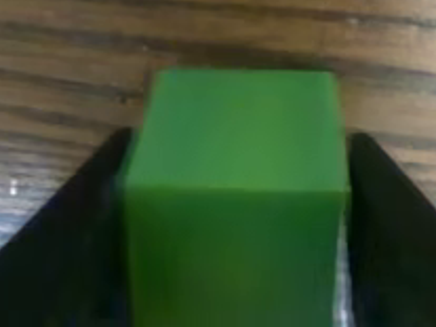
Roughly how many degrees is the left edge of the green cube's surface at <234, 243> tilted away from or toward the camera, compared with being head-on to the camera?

4 deg away

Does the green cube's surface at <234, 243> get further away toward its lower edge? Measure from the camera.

yes

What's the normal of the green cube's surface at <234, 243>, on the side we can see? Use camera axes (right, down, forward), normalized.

x=-0.07, y=0.58, z=-0.81

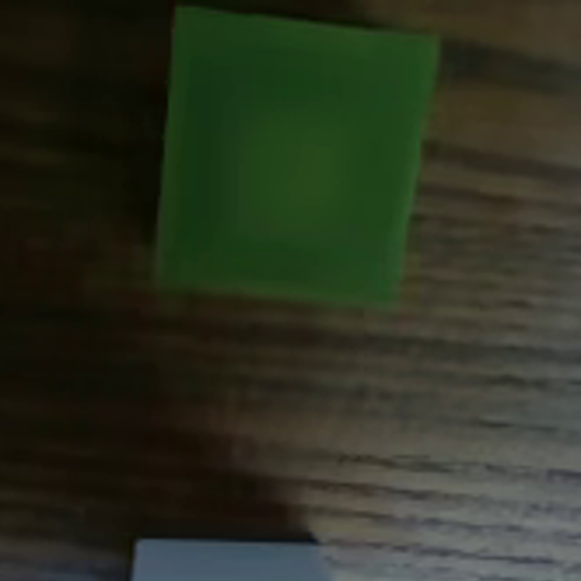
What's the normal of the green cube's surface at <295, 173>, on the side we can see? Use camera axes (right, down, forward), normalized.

x=0.06, y=0.14, z=-0.99

